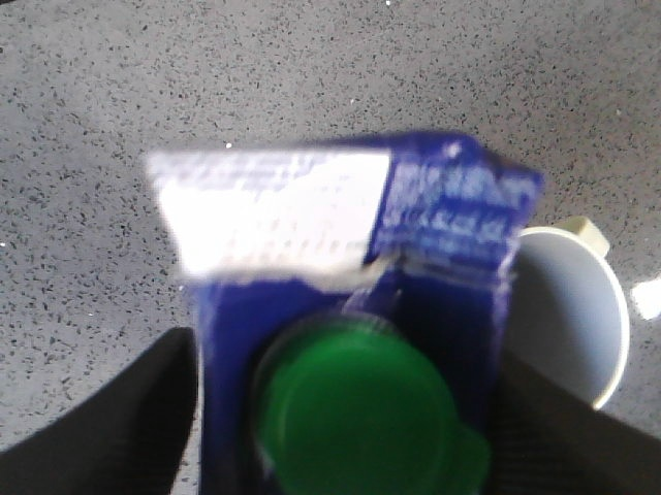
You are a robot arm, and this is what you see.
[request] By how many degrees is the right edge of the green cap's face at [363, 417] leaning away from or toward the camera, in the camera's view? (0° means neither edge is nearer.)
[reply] 12 deg away from the camera.
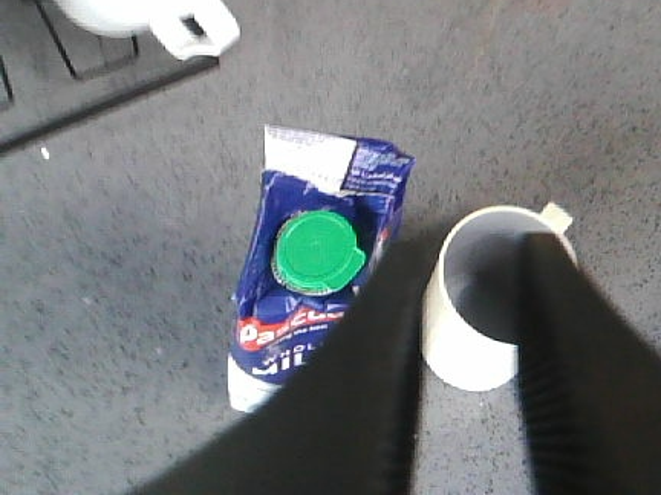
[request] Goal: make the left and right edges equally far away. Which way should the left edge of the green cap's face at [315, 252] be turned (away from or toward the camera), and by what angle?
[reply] Turn it 4 deg toward the camera.
